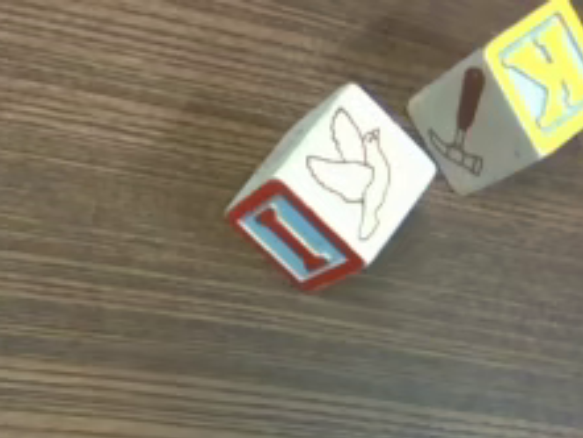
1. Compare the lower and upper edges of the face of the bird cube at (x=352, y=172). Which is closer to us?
lower
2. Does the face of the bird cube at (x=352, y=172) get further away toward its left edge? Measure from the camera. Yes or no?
no
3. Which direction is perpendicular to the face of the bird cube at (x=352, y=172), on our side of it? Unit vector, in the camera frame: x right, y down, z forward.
x=0.45, y=-0.25, z=-0.86
